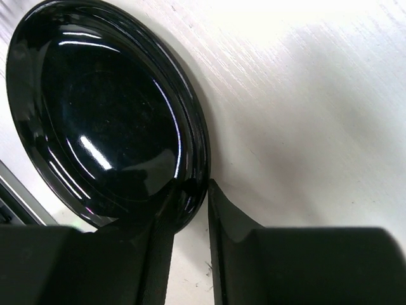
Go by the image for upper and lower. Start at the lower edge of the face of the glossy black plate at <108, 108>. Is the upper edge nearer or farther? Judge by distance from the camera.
nearer
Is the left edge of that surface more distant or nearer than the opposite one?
more distant
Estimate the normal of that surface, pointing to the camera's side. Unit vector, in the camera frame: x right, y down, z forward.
[-0.37, 0.36, -0.85]
